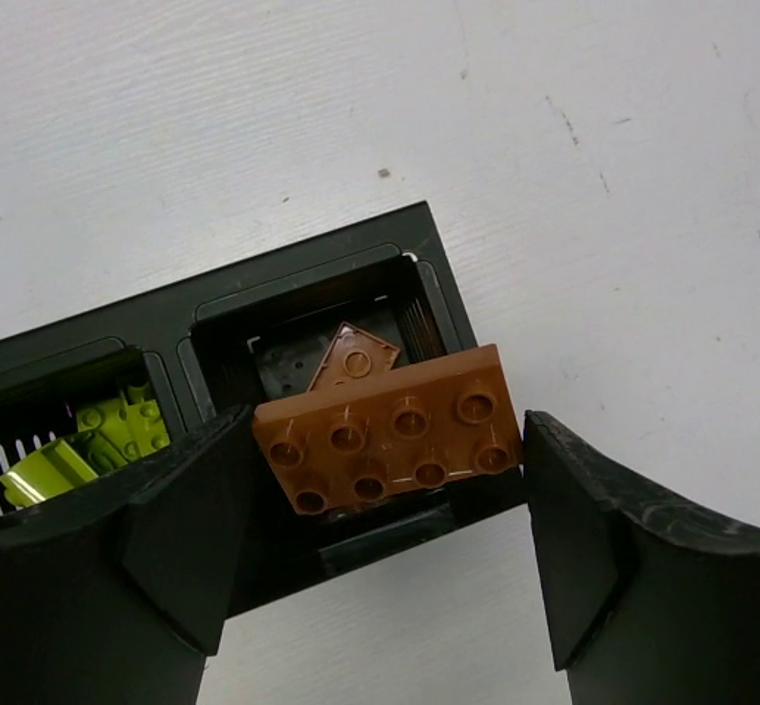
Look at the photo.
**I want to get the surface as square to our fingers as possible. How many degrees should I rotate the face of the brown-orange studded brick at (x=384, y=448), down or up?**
Turn it down by 29°

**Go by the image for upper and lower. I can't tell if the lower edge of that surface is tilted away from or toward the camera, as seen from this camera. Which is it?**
Away from the camera

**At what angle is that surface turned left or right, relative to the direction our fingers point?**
0°

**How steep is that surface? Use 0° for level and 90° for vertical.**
23°

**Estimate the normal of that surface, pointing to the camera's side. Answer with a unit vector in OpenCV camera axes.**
(-0.05, 0.36, -0.93)

